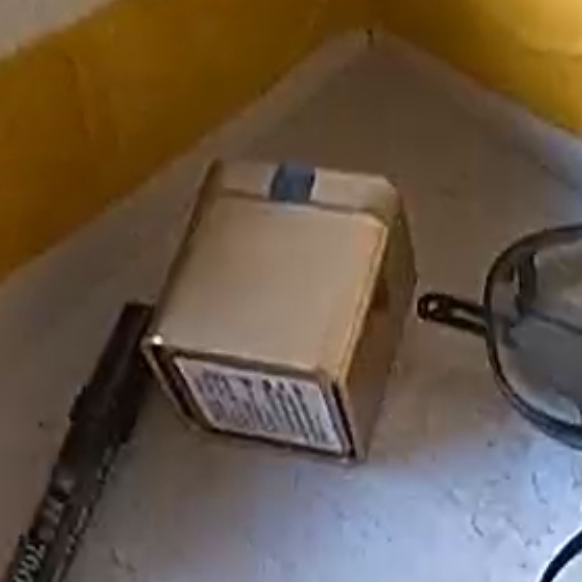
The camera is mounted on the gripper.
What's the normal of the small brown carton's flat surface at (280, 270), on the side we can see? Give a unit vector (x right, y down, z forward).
x=-0.16, y=-0.49, z=-0.85
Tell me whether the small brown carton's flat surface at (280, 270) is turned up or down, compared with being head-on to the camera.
up
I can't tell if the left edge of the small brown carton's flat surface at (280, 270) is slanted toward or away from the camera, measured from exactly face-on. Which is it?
away
